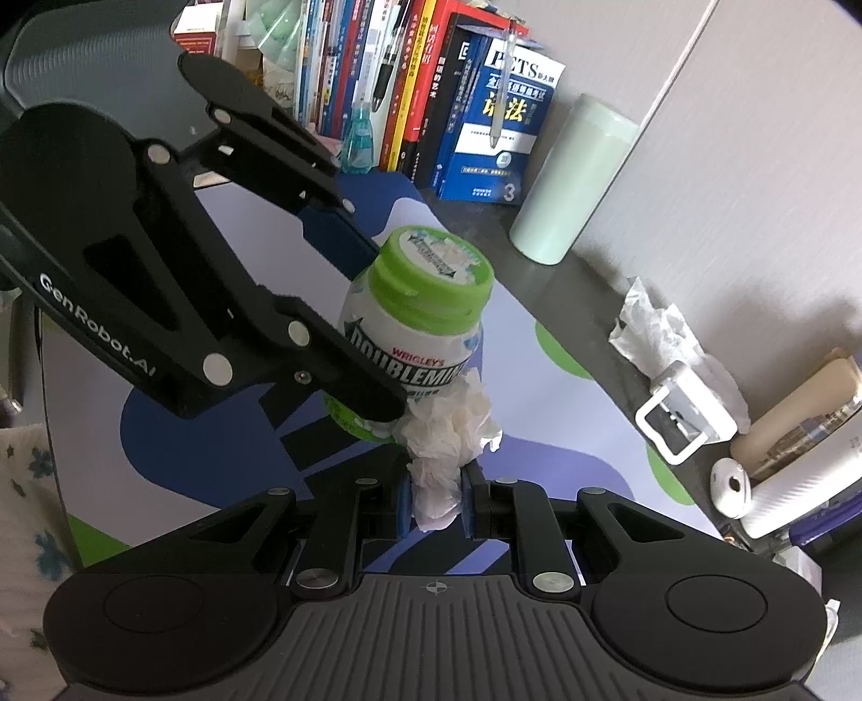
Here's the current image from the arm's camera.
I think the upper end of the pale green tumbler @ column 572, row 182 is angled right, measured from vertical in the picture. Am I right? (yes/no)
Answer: Yes
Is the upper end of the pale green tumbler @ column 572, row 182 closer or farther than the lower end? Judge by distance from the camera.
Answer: Closer
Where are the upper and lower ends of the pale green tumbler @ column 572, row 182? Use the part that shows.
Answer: column 611, row 107 and column 531, row 259
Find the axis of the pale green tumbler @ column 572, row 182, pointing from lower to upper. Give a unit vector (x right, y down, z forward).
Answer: [0.25, -0.62, -0.74]
